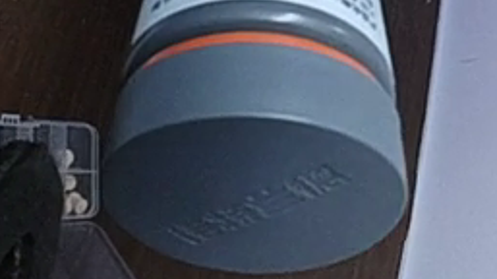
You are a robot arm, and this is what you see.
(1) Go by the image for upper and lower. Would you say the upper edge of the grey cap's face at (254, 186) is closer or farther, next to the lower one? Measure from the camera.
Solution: Closer
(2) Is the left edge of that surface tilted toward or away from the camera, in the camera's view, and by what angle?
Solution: Away by 5°
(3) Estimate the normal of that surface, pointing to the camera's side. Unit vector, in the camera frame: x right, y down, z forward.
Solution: x=-0.06, y=0.76, z=-0.65
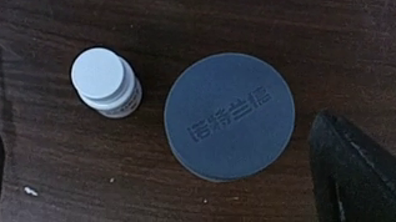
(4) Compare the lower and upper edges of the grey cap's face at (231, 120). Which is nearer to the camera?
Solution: Lower
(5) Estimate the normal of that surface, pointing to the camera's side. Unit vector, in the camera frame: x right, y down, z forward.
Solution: x=0.01, y=-0.19, z=-0.98
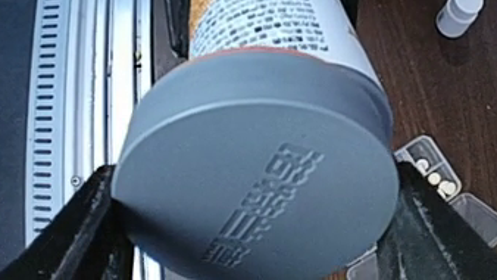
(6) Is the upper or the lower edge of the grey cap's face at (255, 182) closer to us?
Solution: Upper
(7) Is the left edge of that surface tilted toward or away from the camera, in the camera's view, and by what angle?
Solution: Toward by 2°
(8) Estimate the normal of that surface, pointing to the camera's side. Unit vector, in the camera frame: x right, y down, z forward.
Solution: x=0.01, y=0.64, z=-0.77
